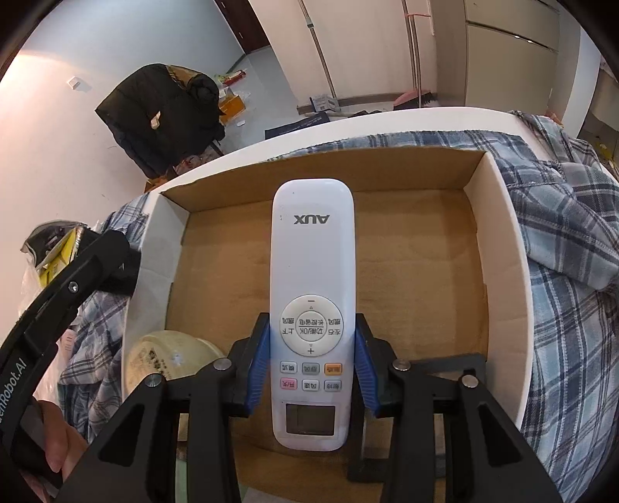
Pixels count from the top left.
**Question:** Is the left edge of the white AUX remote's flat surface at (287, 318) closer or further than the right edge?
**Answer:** Further.

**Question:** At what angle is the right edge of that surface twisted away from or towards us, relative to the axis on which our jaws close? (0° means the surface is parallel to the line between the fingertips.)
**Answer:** Towards by 7°.

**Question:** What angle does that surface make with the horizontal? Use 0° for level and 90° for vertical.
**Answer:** 16°.

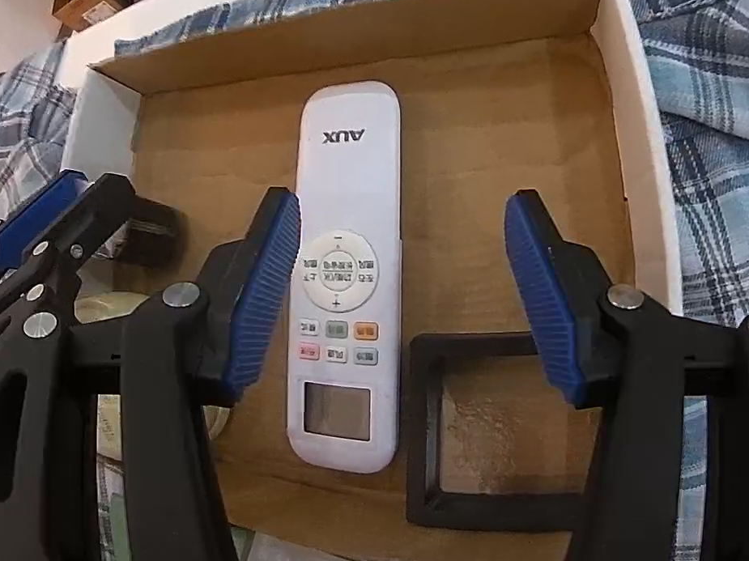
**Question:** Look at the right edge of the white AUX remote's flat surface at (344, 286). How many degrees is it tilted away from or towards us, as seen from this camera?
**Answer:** Towards by 24°.

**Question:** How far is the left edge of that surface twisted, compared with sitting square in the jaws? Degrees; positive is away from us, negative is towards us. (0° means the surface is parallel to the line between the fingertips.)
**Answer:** 18

